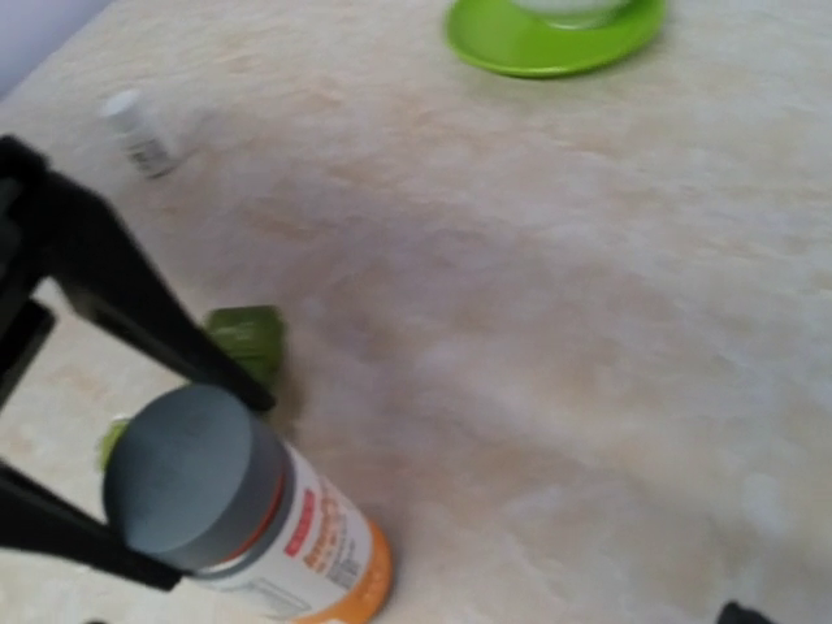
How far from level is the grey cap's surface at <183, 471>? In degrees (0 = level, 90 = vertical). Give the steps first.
Normal (right, down, forward): x=-0.21, y=-0.52, z=-0.83
Up: x=-0.26, y=-0.57, z=-0.78
Result: 5°.

